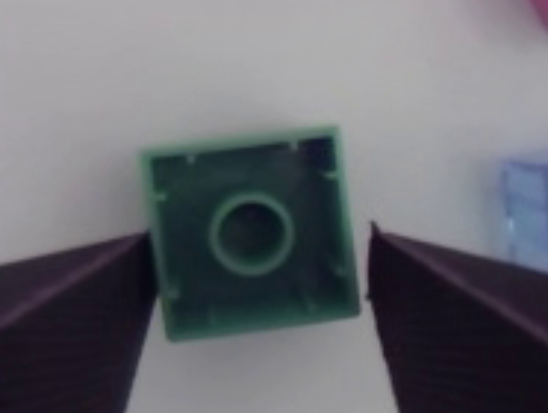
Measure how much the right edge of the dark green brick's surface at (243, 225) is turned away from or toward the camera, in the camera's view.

6 degrees away from the camera

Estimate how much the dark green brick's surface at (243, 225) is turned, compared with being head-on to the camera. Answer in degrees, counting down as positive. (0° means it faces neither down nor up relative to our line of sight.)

9

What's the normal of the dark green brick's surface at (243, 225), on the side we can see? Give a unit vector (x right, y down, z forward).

[0.15, 0.13, -0.98]

